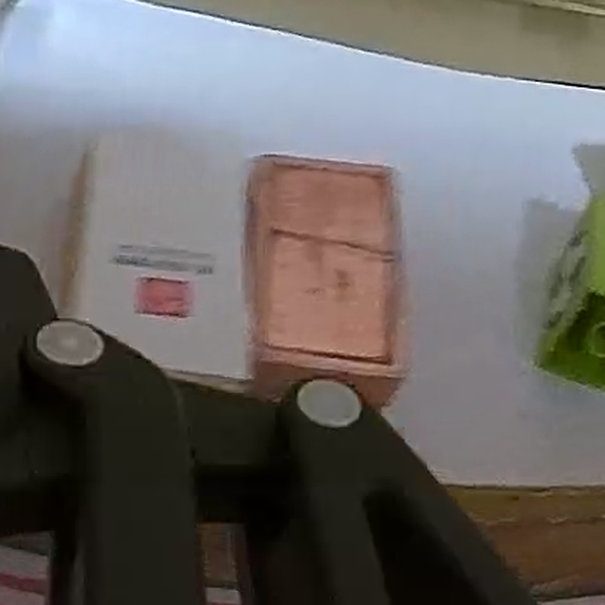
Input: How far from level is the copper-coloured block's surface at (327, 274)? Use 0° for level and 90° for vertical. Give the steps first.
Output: Normal (right, down, forward): x=0.27, y=-0.63, z=-0.73
Up: x=0.29, y=-0.60, z=-0.75
Result: 2 degrees
